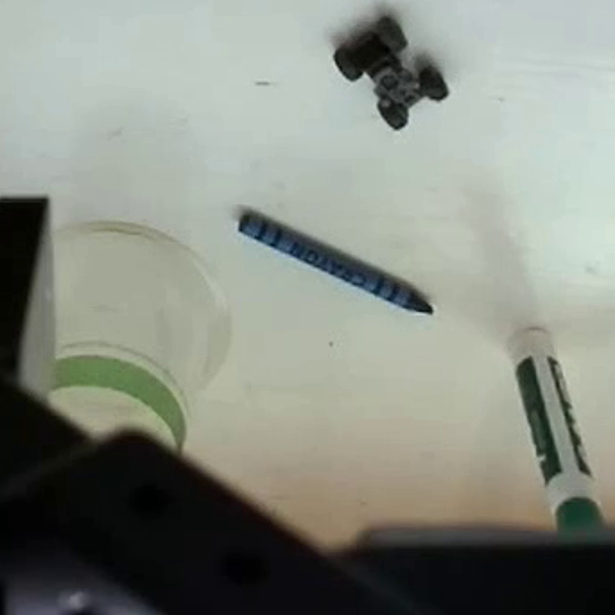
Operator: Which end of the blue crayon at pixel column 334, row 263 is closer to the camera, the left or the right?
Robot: The left end
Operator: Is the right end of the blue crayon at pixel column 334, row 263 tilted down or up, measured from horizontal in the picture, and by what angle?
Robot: Down by 25°
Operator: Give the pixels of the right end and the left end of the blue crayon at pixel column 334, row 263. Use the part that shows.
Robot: column 433, row 310 and column 238, row 217
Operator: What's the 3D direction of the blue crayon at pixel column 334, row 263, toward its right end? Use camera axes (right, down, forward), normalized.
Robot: [0.87, 0.40, 0.29]
